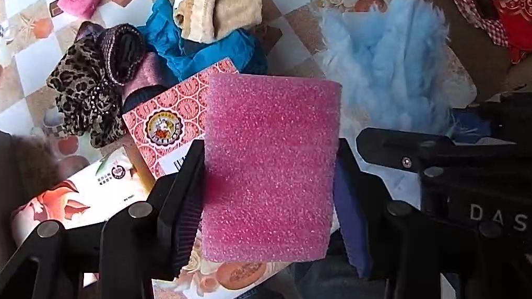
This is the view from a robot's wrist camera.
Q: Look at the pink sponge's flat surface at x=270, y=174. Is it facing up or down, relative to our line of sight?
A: down
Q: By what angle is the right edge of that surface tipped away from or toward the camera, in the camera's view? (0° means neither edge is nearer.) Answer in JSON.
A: {"direction": "away", "degrees": 8}
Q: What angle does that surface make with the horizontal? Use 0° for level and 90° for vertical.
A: 15 degrees
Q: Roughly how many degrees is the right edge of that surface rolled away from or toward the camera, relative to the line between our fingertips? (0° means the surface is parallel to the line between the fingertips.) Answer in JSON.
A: {"direction": "away", "degrees": 6}
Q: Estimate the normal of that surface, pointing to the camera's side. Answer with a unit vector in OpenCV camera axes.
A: [0.12, 0.15, -0.98]
